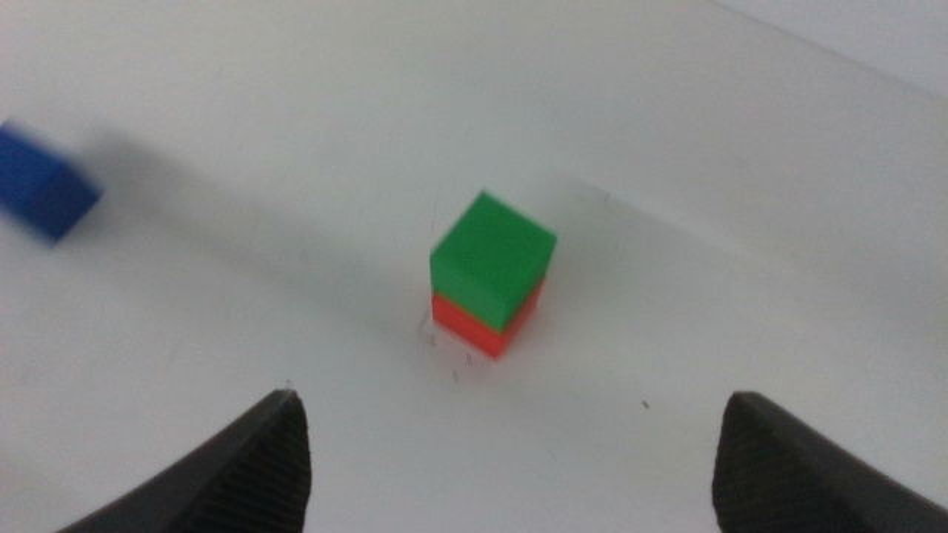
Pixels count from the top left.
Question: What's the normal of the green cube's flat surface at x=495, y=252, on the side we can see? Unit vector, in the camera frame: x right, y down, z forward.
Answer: [0.08, -0.45, -0.89]

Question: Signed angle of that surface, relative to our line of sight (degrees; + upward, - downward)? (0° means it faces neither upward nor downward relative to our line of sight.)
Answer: 28

